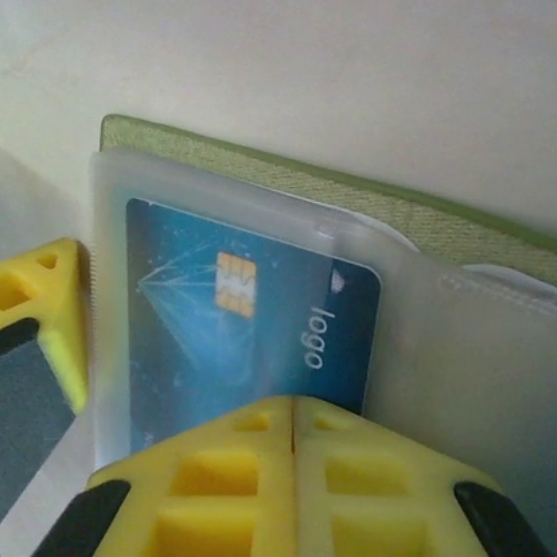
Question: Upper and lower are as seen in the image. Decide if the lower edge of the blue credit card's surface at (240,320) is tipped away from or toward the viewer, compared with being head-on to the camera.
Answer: Away

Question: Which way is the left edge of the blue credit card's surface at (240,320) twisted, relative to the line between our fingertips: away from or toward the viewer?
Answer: Away

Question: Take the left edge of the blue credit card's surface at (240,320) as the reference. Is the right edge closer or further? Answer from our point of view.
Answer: Closer

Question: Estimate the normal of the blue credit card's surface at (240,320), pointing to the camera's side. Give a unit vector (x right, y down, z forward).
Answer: [-0.55, 0.26, -0.79]

